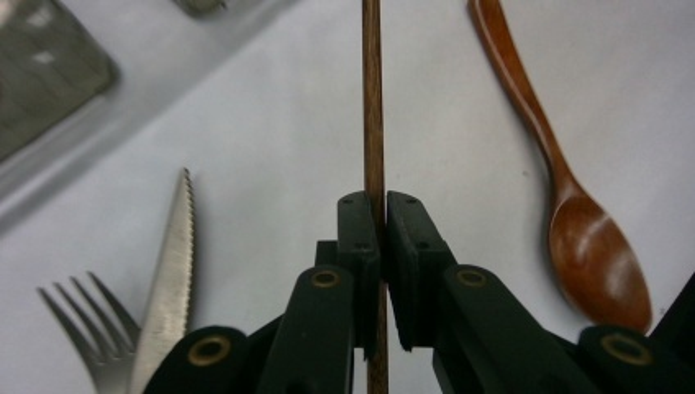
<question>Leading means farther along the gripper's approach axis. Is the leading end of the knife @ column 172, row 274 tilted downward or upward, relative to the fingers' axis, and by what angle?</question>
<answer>Up by 66°</answer>
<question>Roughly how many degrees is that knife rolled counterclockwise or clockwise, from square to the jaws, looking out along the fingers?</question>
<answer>CW by 9°</answer>
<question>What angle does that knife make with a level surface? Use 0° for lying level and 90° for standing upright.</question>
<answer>4°</answer>
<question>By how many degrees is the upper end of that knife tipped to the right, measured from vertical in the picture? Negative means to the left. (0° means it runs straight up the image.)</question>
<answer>11</answer>
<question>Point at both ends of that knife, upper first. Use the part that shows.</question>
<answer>column 191, row 171 and column 149, row 392</answer>
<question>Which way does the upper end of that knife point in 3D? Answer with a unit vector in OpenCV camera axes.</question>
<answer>[0.14, -0.98, 0.11]</answer>
